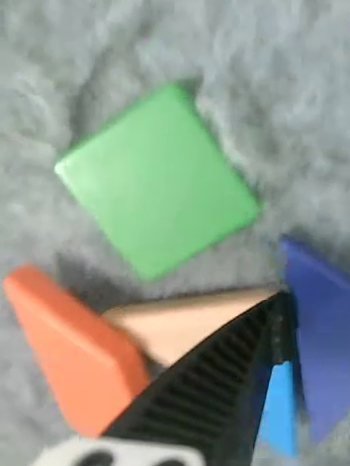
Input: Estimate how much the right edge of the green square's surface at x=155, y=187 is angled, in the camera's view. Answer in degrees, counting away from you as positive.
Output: -22
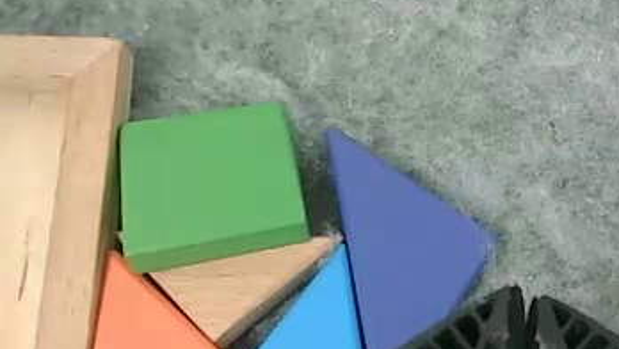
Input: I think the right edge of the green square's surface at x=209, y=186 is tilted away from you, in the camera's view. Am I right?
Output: no
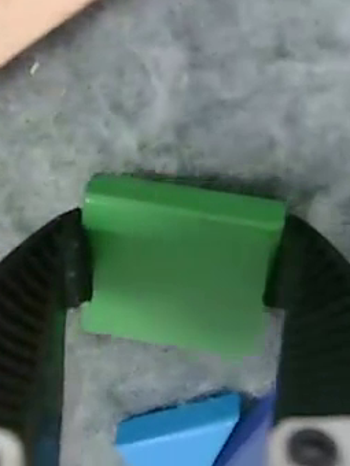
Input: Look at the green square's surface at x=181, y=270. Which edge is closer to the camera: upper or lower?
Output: upper
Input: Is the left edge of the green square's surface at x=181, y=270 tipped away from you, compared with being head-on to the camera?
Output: yes
